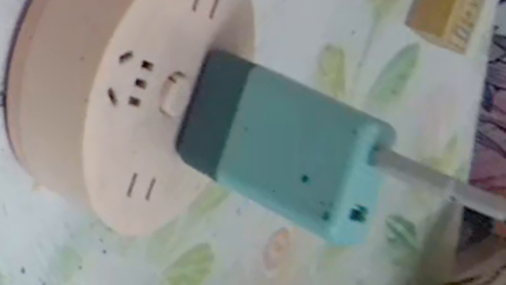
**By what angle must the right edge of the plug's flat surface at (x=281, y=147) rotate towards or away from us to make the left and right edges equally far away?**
Turn it 17° away from us.

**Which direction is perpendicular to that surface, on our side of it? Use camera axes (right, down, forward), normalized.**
x=-0.31, y=-0.06, z=-0.95

